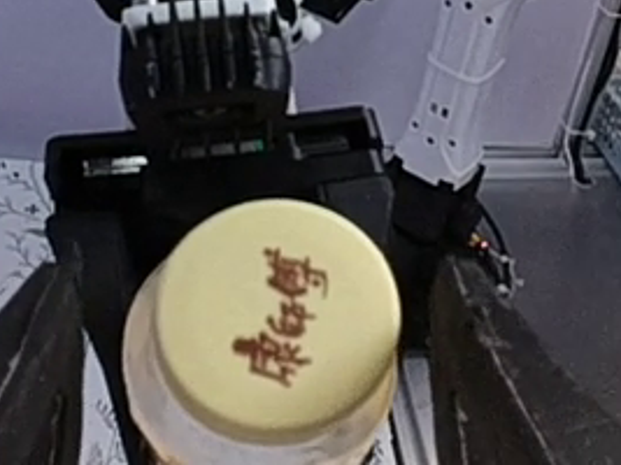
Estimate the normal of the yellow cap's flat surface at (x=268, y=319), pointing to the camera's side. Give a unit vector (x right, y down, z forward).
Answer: [0.07, -0.33, -0.94]
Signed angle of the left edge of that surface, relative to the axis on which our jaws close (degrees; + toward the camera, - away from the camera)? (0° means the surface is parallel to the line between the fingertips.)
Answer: 1
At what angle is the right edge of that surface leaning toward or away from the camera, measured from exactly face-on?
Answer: Away by 2 deg
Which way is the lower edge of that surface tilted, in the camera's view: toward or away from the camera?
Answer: Toward
